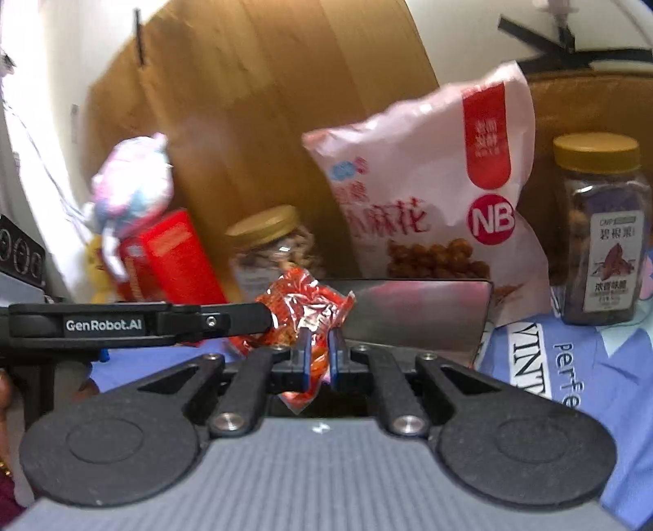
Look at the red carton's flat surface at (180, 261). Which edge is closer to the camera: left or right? the left edge
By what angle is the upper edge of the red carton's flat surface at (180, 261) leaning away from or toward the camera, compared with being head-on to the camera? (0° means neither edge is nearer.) 6° away from the camera
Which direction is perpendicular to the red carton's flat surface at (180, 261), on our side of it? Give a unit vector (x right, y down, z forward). [0.86, -0.09, -0.51]
